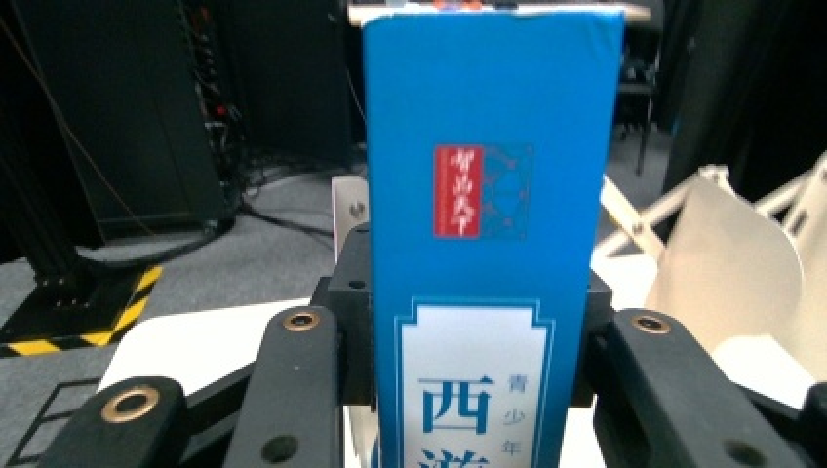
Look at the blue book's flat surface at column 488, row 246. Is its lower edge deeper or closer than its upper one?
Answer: Deeper
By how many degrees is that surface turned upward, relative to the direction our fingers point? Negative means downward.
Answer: -1
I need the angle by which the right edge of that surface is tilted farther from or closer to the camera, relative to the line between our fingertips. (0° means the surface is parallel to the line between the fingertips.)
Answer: 3° closer
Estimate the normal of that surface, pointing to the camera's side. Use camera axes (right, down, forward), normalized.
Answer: x=-0.04, y=0.32, z=-0.95
